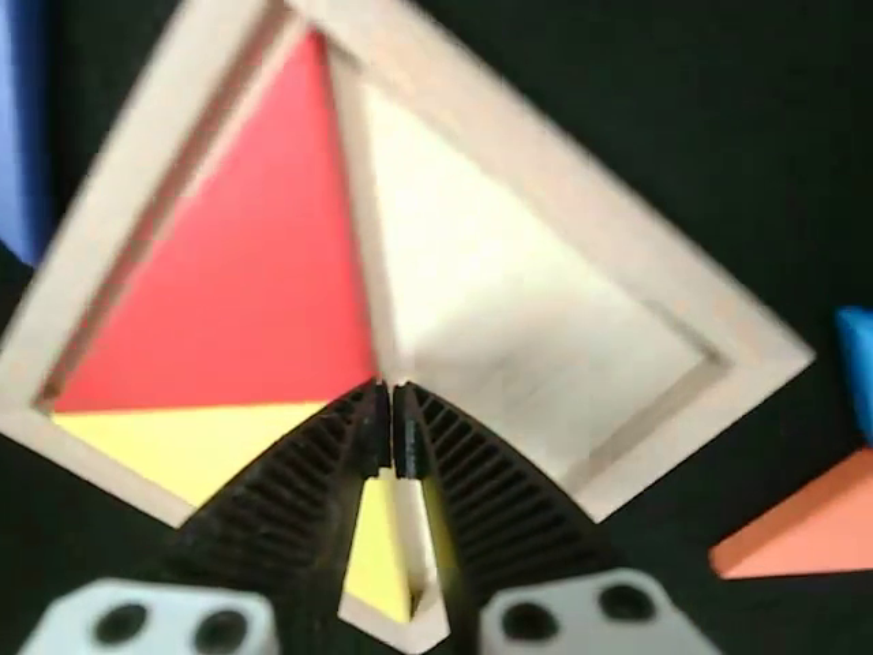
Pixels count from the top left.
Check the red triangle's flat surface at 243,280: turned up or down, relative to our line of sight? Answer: Down
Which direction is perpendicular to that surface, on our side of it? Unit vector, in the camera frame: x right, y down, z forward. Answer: x=-0.02, y=0.49, z=-0.87
